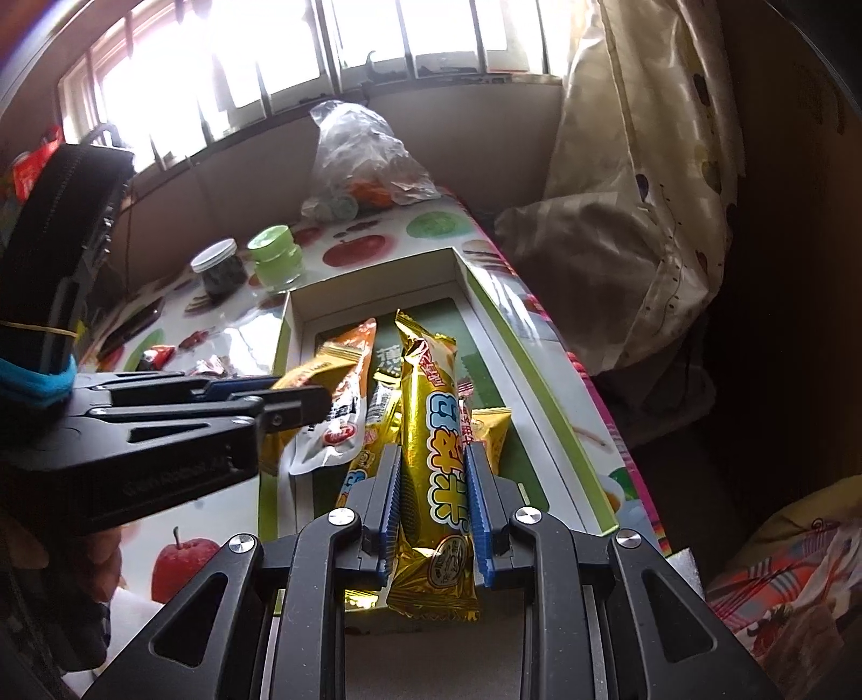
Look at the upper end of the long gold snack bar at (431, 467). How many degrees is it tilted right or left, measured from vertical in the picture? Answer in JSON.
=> {"direction": "left", "degrees": 2}
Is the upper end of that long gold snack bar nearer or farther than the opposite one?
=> Farther.
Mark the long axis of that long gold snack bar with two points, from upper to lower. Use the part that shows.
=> (425, 310) and (438, 622)
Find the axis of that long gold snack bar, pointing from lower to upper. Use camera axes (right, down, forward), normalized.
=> x=-0.03, y=-0.72, z=0.70
